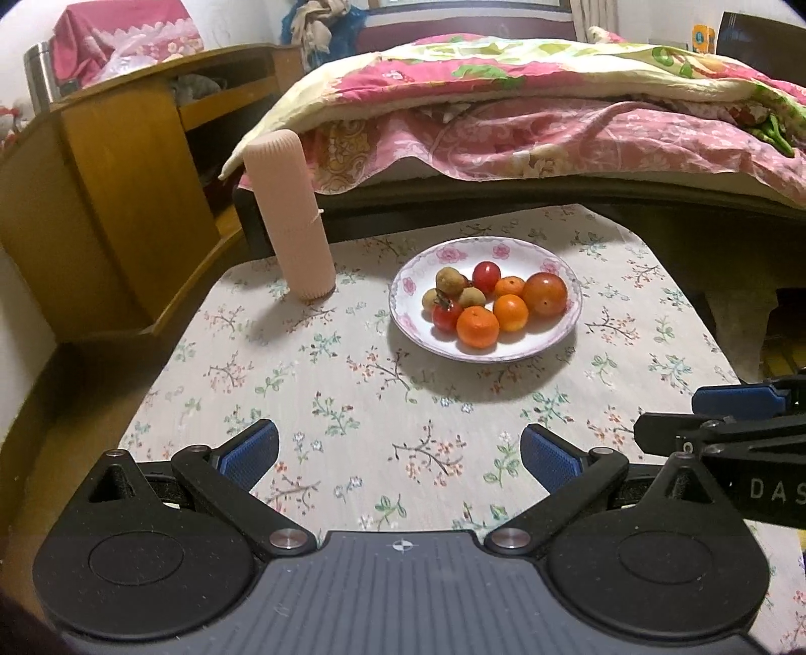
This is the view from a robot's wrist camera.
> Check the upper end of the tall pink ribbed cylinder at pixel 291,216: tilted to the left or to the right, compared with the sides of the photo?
Left.
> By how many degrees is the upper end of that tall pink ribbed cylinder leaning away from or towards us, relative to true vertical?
Away by 1 degree.
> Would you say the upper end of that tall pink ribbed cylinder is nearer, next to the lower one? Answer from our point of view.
Yes.
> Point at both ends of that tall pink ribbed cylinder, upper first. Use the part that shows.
267,133 and 317,299
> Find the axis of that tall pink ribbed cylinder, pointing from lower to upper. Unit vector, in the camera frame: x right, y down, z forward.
[-0.11, -0.72, -0.68]
